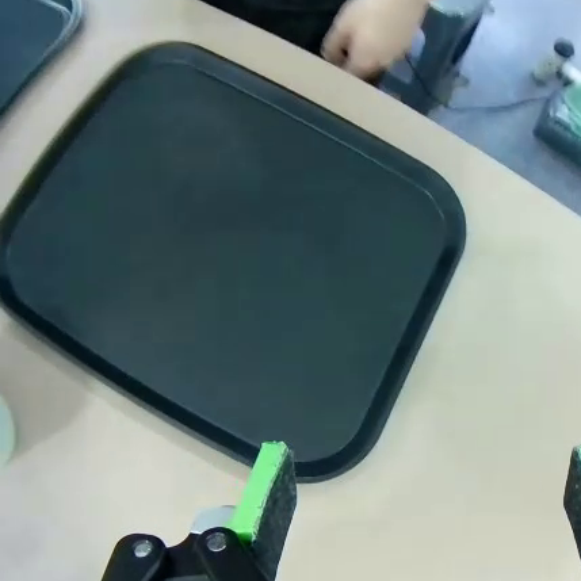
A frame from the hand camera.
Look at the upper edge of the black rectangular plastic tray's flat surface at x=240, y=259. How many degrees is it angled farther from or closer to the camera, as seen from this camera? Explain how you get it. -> Normal (right, down, forward): [0.04, -0.22, -0.97]
Result: farther by 16°
